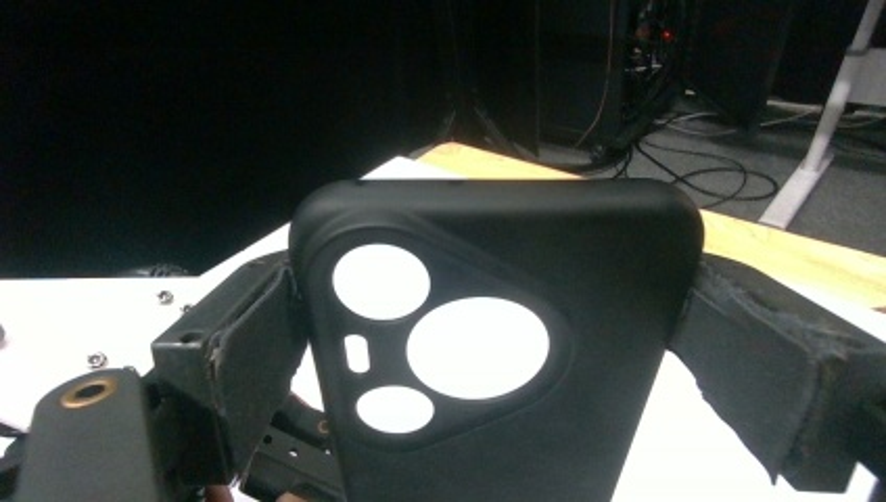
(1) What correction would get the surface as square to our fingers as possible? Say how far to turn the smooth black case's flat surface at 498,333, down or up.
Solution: turn it up by 6°
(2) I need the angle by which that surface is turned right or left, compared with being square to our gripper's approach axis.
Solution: right by 1°
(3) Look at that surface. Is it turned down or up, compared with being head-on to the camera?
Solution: down
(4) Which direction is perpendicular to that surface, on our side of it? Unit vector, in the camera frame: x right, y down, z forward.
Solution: (0.02, 0.41, -0.91)
